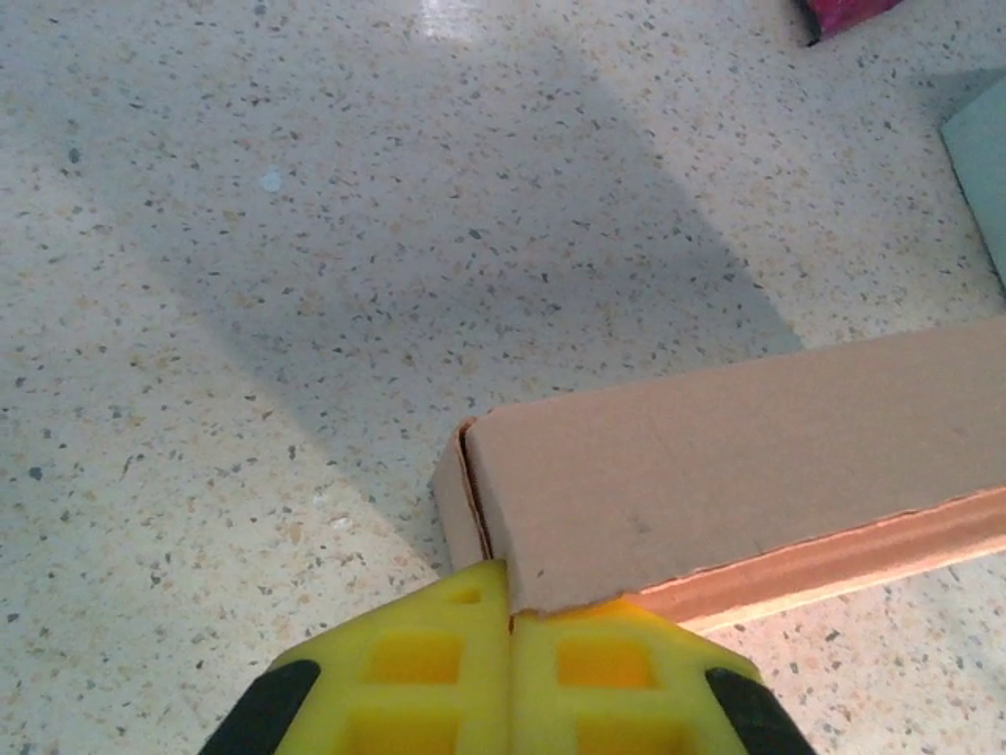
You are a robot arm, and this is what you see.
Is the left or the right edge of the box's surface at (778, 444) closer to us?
left
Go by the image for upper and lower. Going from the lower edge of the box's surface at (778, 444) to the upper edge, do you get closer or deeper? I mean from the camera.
deeper
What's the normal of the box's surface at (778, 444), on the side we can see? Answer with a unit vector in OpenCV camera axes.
(0.08, -0.68, -0.73)
